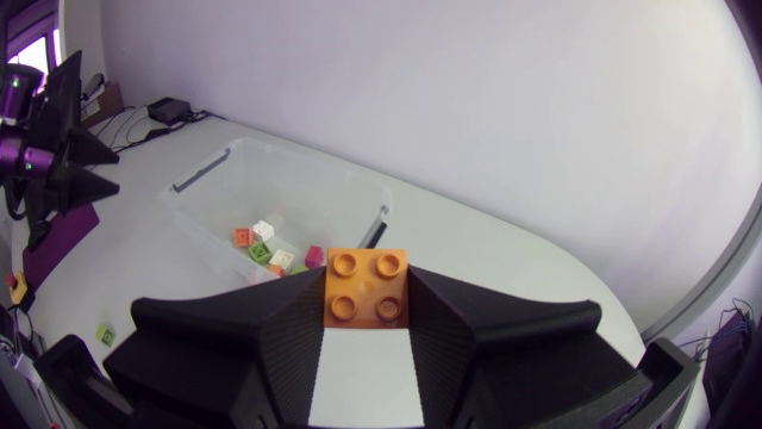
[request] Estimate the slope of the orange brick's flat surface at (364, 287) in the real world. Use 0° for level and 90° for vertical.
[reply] 32°.
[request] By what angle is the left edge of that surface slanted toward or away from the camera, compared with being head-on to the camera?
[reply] 0°.
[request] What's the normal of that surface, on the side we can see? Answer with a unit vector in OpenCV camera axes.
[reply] (0.05, -0.26, -0.96)
